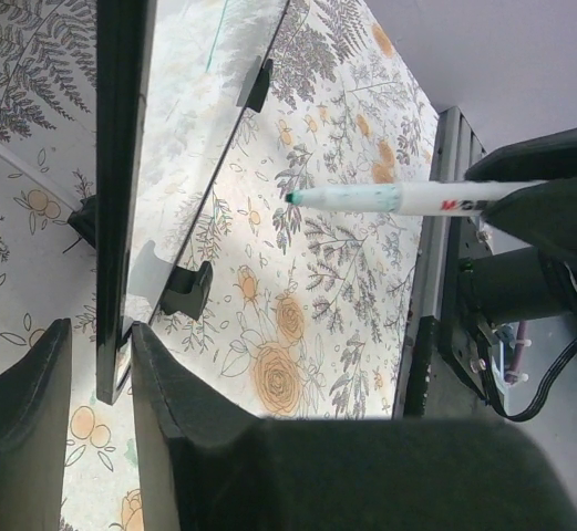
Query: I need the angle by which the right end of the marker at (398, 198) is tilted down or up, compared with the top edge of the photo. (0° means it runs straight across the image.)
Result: 0 degrees.
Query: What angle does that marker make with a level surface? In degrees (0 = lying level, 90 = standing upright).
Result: 52 degrees.
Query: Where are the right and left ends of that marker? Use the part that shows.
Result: (541, 198) and (285, 198)
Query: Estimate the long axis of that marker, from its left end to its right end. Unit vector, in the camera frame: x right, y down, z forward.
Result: (1.00, 0.05, 0.00)
